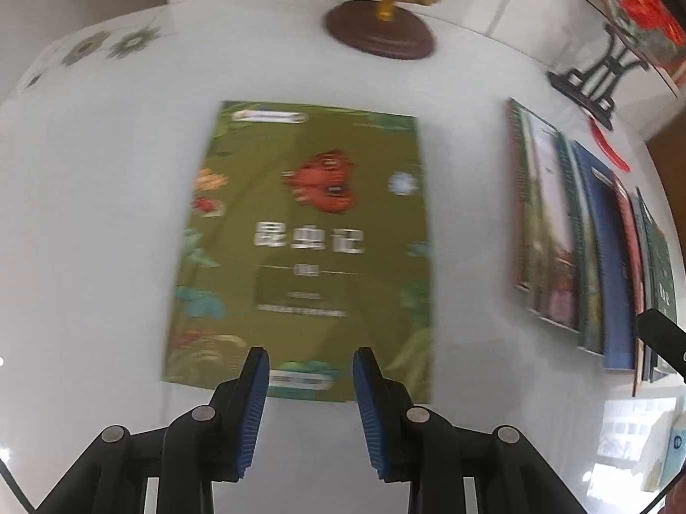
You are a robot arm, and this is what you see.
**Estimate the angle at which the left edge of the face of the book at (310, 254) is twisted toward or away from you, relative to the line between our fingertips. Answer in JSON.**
{"direction": "toward", "degrees": 2}

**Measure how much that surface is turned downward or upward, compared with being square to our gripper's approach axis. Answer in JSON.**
{"direction": "up", "degrees": 31}

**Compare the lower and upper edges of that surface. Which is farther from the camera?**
The upper edge.

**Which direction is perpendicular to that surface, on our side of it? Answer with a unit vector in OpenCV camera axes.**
x=0.15, y=-0.33, z=-0.93

